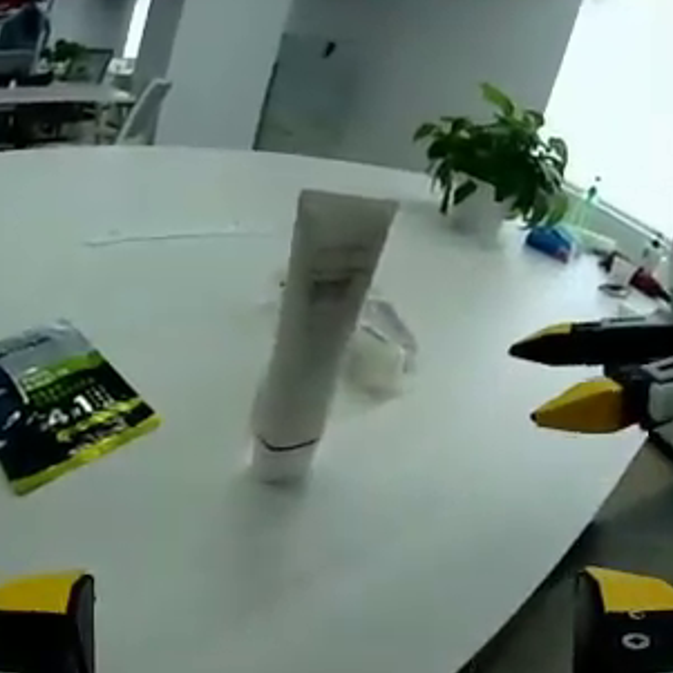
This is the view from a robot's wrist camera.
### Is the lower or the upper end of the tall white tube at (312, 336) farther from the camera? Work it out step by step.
Ends: lower (273, 483); upper (354, 189)
Axis, upper to lower (right, down, forward): x=-0.26, y=0.85, z=0.47
Result: The lower end.

